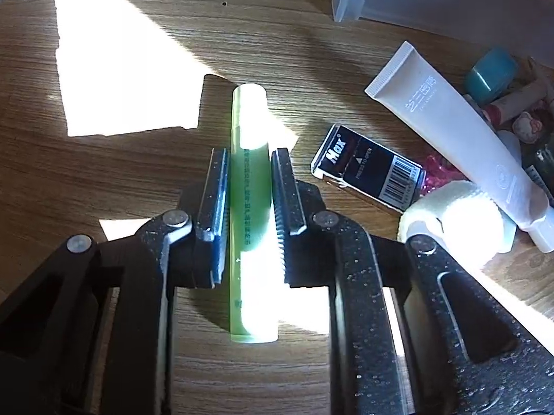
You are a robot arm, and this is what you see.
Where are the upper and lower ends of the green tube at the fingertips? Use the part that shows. (248, 84) and (255, 342)
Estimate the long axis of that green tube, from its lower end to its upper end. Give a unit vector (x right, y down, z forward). [-0.06, -0.96, 0.26]
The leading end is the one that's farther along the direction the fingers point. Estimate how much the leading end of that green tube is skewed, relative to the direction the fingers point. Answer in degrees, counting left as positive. 1
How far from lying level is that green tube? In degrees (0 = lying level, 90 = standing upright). 2°
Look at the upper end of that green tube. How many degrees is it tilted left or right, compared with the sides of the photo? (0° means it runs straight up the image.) 2° left
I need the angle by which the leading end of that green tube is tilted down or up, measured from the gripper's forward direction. 36° up
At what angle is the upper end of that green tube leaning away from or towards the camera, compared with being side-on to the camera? 17° away
